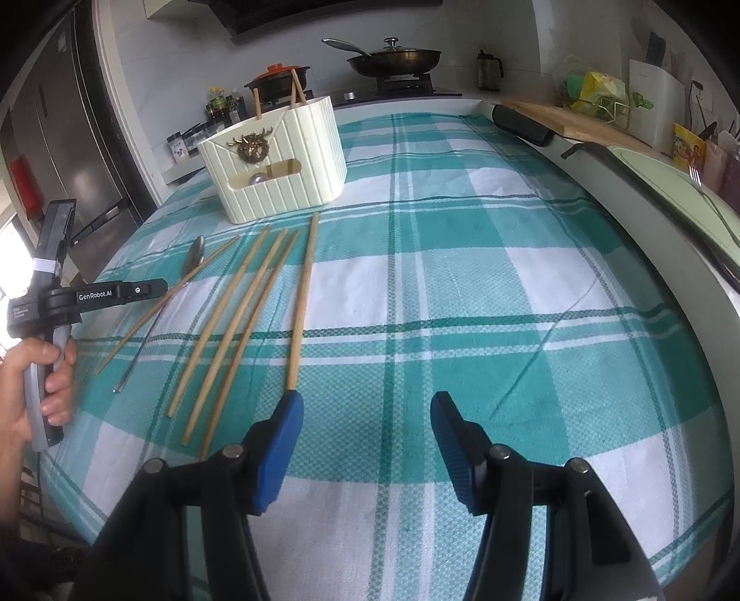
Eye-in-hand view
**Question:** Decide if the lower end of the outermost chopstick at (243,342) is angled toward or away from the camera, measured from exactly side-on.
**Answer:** Toward the camera

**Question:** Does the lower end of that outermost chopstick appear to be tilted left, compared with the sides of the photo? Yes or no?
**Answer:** Yes

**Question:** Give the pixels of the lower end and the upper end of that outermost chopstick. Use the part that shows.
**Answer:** (202,458) and (297,231)

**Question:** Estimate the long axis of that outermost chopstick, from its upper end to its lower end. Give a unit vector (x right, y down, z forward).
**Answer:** x=-0.12, y=0.73, z=-0.67

